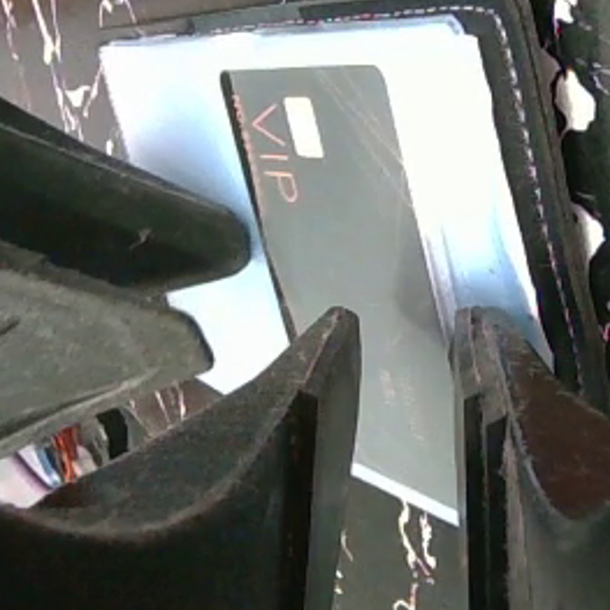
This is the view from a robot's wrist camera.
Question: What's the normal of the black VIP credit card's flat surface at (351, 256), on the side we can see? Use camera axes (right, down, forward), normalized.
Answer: [-0.80, 0.39, -0.45]

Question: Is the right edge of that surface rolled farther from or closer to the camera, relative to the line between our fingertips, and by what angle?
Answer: closer by 47 degrees

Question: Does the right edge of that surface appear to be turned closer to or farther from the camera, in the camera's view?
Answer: closer

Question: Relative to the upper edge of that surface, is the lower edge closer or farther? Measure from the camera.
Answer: farther

